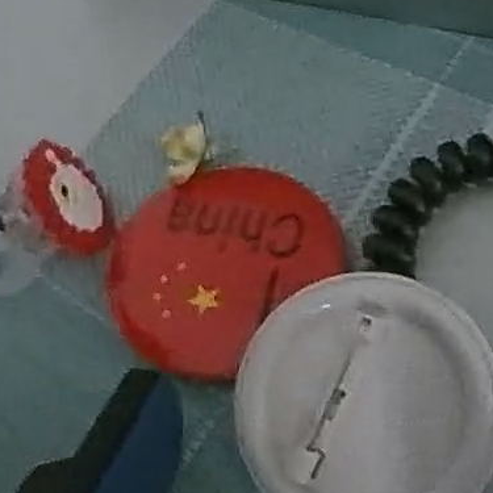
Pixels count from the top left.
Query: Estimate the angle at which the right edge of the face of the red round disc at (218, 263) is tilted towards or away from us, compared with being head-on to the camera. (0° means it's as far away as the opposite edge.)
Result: towards by 15 degrees
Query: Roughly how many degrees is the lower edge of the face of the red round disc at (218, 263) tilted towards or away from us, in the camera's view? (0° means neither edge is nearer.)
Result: towards by 30 degrees
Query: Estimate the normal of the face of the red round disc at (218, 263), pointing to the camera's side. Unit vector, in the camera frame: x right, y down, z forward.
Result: [-0.19, -0.50, -0.84]
